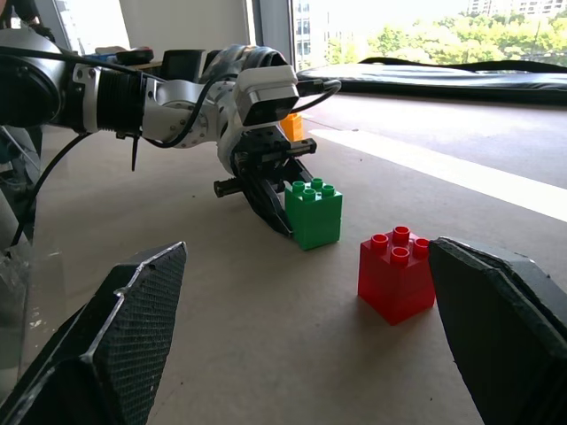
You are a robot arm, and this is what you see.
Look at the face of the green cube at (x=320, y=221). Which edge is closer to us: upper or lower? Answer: The upper edge
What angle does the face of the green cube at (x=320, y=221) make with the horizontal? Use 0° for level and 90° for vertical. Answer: 89 degrees
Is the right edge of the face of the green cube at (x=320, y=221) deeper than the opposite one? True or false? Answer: True
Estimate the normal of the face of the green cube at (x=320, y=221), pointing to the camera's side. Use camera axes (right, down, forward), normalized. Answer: [0.36, 0.41, -0.84]
